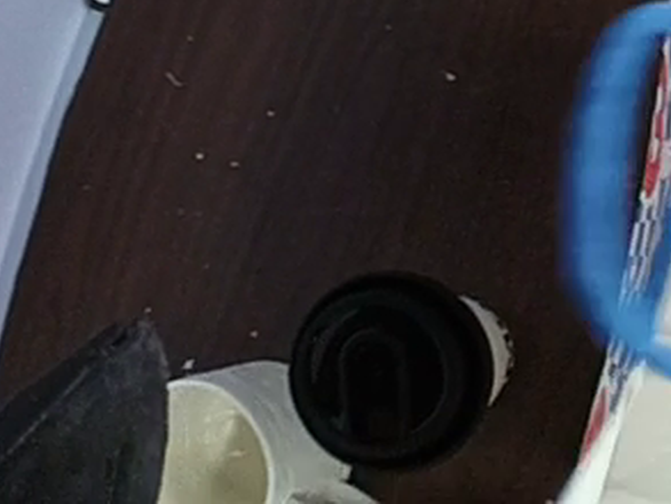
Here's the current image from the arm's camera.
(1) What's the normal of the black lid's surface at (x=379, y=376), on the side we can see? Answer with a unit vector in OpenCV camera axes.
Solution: (-0.42, -0.09, -0.90)
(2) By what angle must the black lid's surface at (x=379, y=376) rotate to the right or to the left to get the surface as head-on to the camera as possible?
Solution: turn it to the right by 22 degrees
